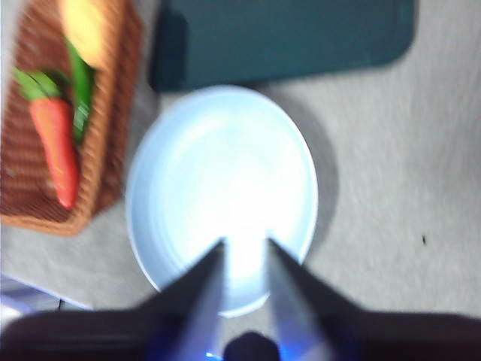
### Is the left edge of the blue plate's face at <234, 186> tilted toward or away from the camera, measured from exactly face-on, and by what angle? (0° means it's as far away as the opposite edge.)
away by 32°

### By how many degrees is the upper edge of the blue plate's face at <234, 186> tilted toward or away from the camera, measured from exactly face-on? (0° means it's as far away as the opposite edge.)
away by 6°

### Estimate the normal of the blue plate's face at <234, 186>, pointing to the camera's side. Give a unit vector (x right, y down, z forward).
(-0.51, -0.10, -0.85)

